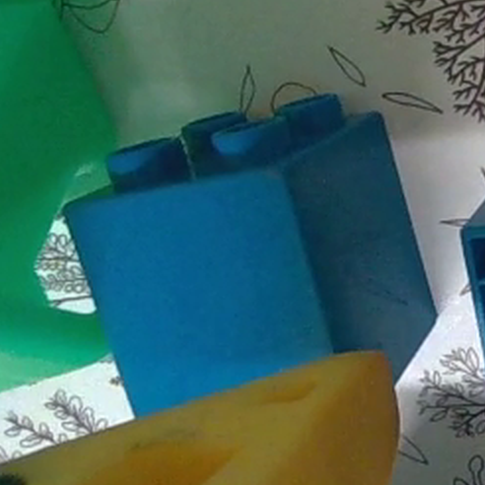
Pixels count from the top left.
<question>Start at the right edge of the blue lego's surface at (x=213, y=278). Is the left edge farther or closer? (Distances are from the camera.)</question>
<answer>farther</answer>
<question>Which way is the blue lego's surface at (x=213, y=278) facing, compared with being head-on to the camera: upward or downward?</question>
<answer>downward</answer>
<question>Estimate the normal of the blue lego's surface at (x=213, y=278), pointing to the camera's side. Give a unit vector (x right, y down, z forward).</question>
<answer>x=-0.49, y=0.34, z=-0.80</answer>
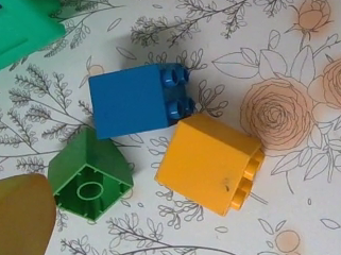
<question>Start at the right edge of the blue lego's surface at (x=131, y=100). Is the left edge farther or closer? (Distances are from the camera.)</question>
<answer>farther</answer>
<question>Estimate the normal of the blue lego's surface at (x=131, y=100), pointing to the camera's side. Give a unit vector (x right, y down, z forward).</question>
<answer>x=-0.38, y=0.16, z=-0.91</answer>
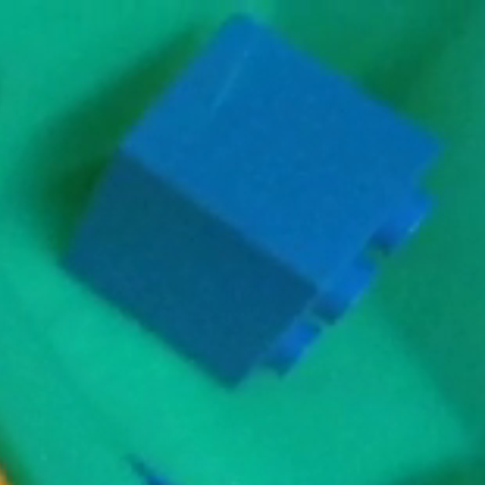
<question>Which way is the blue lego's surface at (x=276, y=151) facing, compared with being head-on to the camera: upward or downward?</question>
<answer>upward</answer>
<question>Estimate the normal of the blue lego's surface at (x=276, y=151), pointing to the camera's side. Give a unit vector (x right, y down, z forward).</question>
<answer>x=0.33, y=-0.49, z=-0.81</answer>
